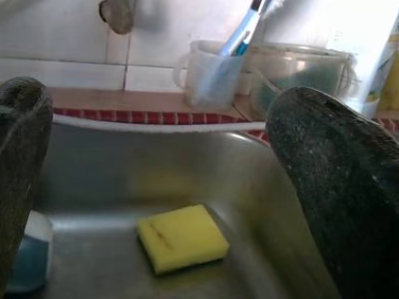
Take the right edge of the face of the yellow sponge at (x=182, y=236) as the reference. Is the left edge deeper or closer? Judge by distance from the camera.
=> Closer
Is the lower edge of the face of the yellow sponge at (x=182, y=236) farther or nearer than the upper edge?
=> Nearer
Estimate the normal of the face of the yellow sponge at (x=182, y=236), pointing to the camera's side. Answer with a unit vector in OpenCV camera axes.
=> (0.21, -0.71, -0.67)
